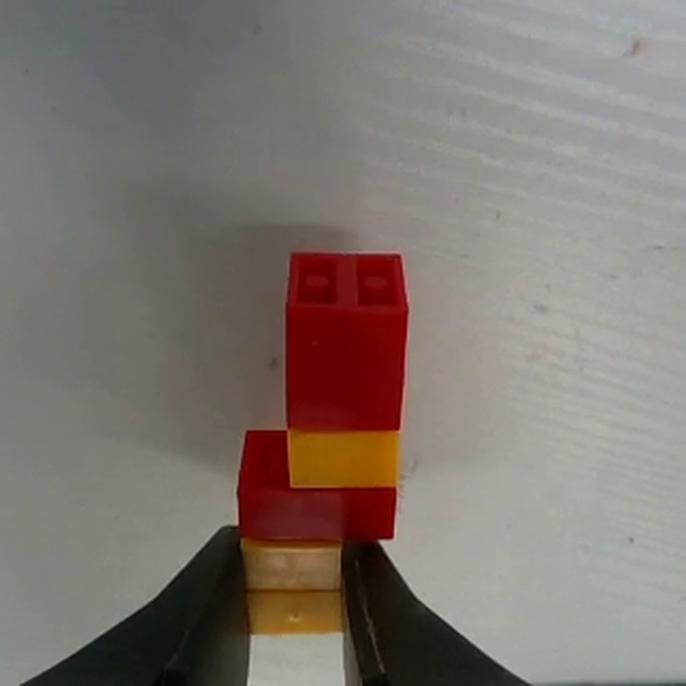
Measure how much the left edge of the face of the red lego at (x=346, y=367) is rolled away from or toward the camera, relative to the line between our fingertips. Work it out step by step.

Normal (right, down, forward): [0.04, 0.48, -0.87]
Line between the fingertips: [1.00, -0.01, 0.01]
Result: toward by 1°

